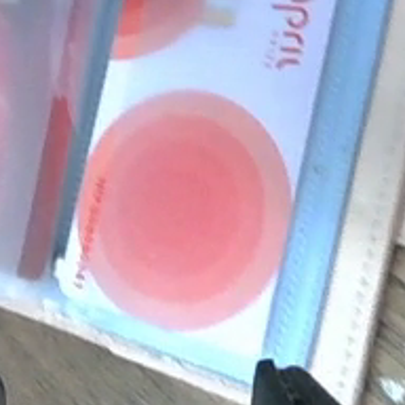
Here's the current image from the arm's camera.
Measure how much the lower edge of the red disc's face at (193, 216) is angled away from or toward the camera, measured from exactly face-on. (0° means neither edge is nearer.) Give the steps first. Normal (right, down, forward): (-0.46, -0.07, -0.89)
Result: 4° toward
